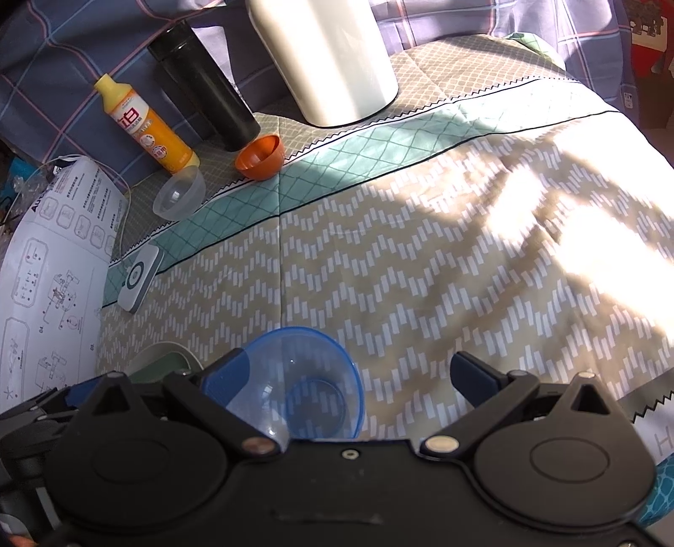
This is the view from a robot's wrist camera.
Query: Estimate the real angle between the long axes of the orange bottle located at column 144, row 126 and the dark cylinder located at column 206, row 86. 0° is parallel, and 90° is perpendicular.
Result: 3°.
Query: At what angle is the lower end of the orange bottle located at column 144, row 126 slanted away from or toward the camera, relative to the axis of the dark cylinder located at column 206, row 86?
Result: 3° toward the camera.
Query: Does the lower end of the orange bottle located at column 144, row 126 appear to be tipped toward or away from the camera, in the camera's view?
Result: Away from the camera.
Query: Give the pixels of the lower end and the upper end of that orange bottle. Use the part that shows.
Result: column 191, row 173 and column 99, row 79
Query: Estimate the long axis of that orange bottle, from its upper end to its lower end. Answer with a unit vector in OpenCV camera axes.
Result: [0.39, 0.44, 0.81]
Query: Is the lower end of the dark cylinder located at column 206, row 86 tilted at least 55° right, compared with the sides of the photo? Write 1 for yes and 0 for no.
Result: 0
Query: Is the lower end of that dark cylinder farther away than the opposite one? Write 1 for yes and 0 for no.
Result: 1
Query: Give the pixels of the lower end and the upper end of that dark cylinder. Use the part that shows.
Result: column 248, row 143 and column 164, row 31
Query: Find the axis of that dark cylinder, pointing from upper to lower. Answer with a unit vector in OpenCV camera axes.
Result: [0.34, 0.43, 0.83]
